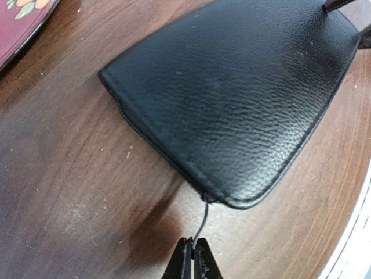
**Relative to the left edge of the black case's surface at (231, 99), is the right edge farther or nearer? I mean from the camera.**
farther

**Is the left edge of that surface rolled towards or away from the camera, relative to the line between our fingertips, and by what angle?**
8 degrees towards

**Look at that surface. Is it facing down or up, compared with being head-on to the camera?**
up

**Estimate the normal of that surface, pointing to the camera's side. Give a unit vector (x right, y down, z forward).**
x=0.10, y=-0.22, z=-0.97

